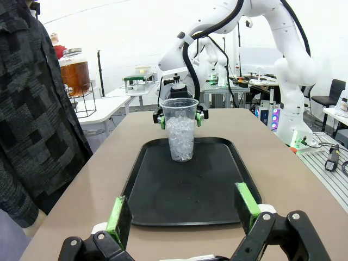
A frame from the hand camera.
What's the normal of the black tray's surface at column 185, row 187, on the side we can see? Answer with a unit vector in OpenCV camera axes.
x=-0.06, y=-0.92, z=-0.38
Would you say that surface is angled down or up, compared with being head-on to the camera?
Up.
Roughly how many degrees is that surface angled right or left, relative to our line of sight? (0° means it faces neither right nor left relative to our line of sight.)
Left by 3 degrees.
